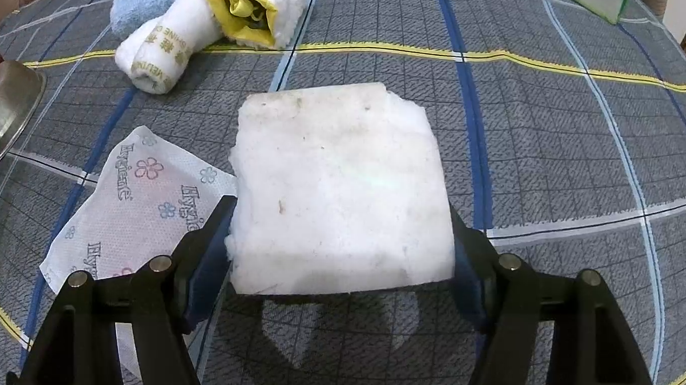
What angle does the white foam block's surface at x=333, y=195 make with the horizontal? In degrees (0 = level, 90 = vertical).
7°
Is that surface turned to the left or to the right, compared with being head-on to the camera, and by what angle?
left by 1°
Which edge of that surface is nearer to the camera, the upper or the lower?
lower
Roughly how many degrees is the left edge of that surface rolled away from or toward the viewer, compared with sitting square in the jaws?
away by 1°
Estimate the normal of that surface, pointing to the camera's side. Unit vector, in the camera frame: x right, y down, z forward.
[0.01, -0.32, -0.95]
